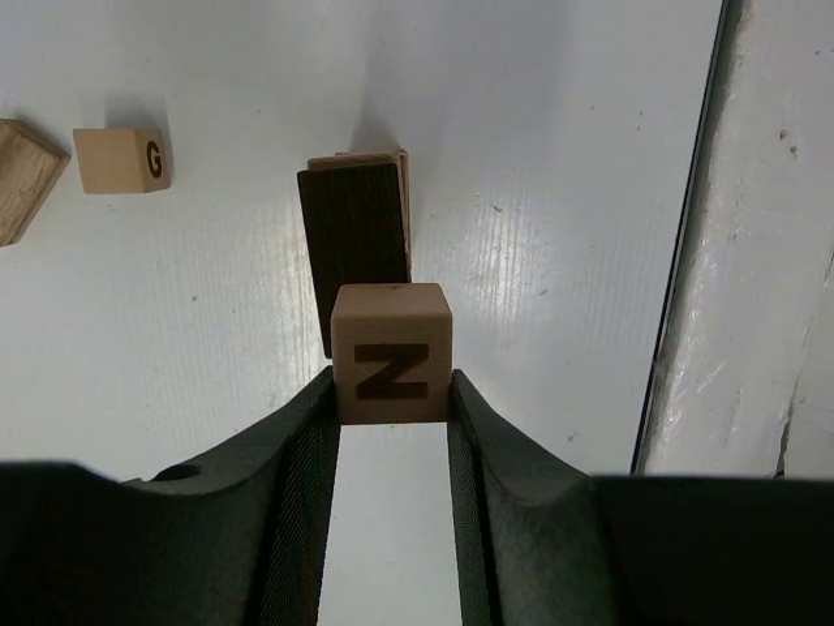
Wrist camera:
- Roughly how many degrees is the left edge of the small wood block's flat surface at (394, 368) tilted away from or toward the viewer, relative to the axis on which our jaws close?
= Toward by 2 degrees.
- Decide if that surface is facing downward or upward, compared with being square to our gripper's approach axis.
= Up.
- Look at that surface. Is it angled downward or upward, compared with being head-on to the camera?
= Down.
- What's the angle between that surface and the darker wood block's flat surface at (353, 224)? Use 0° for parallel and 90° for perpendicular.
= 1 degree.
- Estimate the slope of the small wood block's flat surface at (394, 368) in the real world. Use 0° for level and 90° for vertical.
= 2 degrees.
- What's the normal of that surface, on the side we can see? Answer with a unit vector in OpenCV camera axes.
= (0.02, 0.30, -0.95)
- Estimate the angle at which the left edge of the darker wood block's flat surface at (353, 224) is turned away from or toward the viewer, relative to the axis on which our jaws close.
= Toward by 2 degrees.
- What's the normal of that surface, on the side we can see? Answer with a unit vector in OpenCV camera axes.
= (0.04, 0.30, -0.95)
